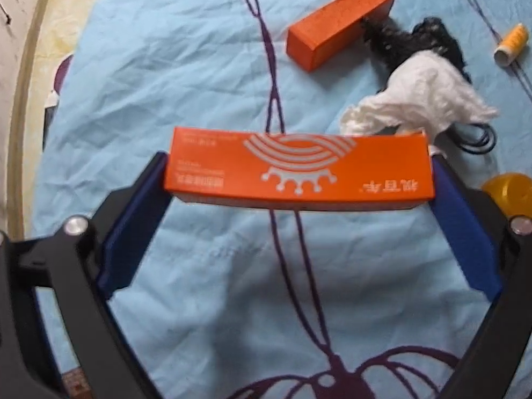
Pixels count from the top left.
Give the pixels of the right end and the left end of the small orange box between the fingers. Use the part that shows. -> 434,171 and 165,163
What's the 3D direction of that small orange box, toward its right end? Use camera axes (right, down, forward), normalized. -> [1.00, 0.05, -0.06]
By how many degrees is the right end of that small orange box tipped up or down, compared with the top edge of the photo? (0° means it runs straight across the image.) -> 2° down
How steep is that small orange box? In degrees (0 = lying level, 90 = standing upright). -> 3°
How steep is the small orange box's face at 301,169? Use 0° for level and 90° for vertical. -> 5°
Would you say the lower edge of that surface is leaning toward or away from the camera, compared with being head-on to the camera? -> toward
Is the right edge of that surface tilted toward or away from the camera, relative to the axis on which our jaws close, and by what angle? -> 1° away
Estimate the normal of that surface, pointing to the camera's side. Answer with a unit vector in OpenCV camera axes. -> [-0.05, -0.22, -0.97]
